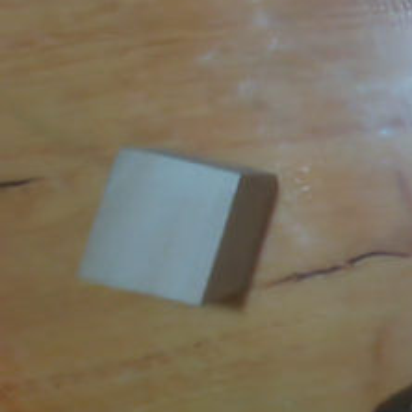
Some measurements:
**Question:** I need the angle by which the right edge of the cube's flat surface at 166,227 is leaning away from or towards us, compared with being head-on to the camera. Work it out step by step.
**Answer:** Normal (right, down, forward): (-0.38, 0.04, -0.93)
Result: towards by 24 deg

